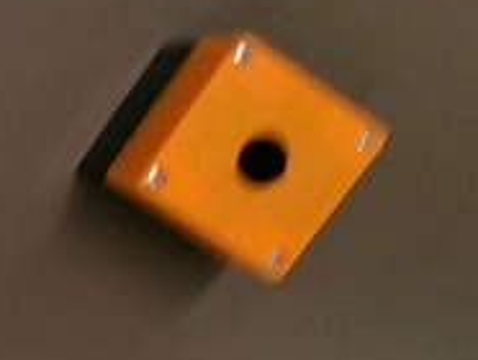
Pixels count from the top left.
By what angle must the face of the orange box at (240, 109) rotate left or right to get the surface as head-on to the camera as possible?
turn it 30° left
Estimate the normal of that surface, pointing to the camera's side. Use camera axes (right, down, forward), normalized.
(0.50, 0.10, -0.86)
